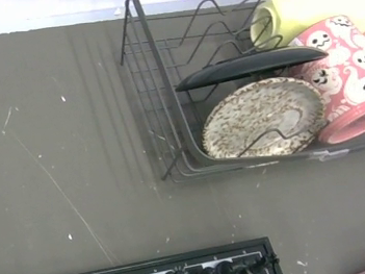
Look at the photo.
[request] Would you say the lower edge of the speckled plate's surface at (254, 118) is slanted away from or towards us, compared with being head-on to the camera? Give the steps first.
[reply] Normal (right, down, forward): [0.46, 0.71, -0.54]
Result: Away from us.
